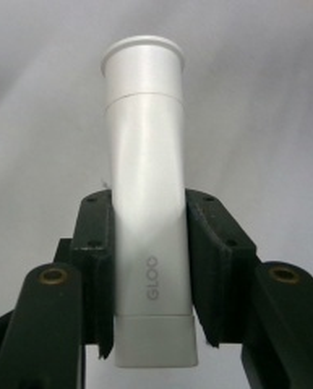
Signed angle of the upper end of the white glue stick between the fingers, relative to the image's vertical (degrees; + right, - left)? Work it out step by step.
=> Ends: upper (144, 36); lower (156, 367)
Result: -2
